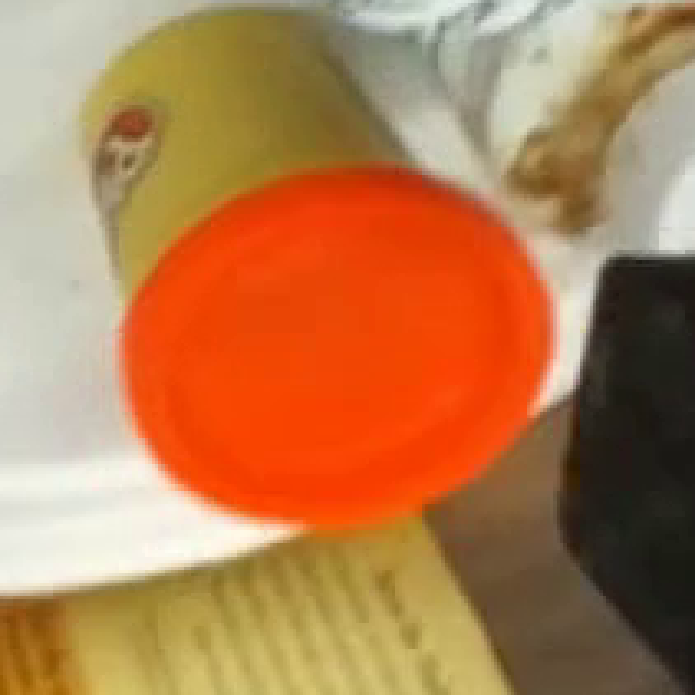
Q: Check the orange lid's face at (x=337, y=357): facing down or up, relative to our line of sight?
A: Down
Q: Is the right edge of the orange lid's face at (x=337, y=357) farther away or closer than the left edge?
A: Farther away
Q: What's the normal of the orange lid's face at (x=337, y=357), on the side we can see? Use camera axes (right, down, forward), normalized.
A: (0.29, 0.59, -0.76)
